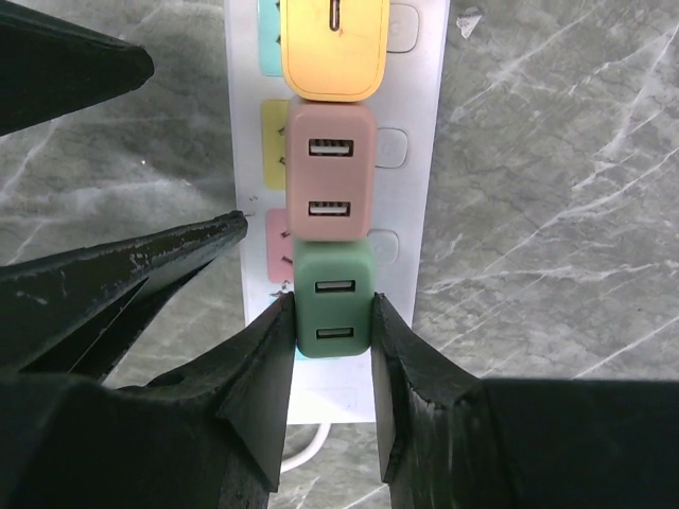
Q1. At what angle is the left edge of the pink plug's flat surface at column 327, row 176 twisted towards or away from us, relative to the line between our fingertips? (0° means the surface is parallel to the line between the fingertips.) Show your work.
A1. Normal (right, down, forward): (0.05, 0.40, -0.91)
Line between the fingertips: (1.00, 0.00, -0.03)
Result: 4° towards

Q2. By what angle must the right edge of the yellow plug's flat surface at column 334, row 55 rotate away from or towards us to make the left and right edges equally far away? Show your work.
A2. Normal (right, down, forward): (0.05, 0.39, -0.92)
Result: turn it 2° towards us

